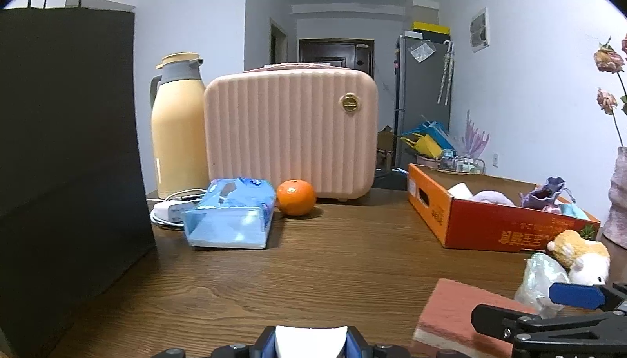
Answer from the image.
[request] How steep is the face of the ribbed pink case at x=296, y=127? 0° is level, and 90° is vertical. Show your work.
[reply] Normal (right, down, forward): (-0.11, 0.23, -0.97)
Up: (0.01, -0.97, -0.24)
Result: 90°
